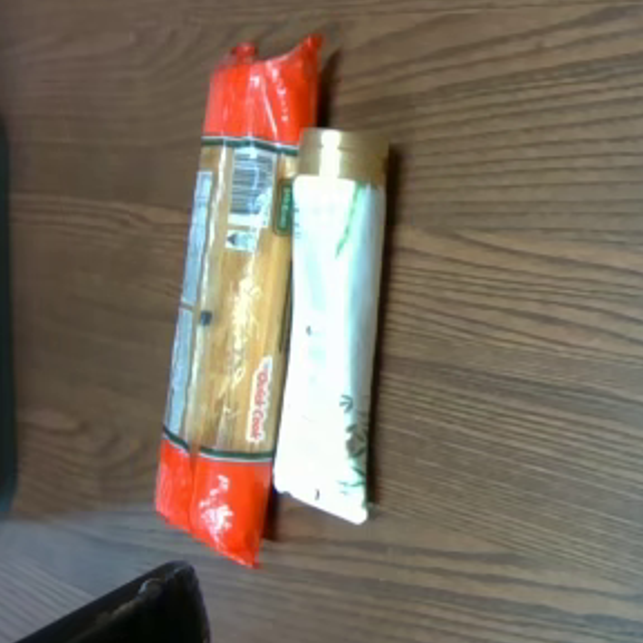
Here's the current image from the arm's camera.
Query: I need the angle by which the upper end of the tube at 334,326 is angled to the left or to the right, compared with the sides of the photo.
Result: Right by 3°.
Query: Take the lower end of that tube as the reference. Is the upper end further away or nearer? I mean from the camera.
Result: Nearer.
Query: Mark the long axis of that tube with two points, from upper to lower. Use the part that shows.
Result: 345,131 and 323,522
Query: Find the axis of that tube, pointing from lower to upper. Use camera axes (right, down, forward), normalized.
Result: [0.05, -0.99, -0.16]
